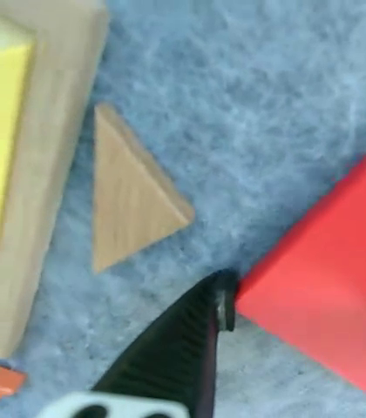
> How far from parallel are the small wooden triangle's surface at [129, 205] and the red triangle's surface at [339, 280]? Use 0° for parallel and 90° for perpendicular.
3°
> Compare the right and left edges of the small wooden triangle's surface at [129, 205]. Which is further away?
left
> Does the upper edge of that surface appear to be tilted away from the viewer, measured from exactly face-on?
no
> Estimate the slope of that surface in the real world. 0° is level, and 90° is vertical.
4°
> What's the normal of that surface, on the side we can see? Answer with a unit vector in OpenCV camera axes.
[-0.33, 0.48, -0.81]
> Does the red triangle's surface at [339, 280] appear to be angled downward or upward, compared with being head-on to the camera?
down
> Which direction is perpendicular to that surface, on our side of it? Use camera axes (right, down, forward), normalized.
[-0.30, 0.46, -0.84]
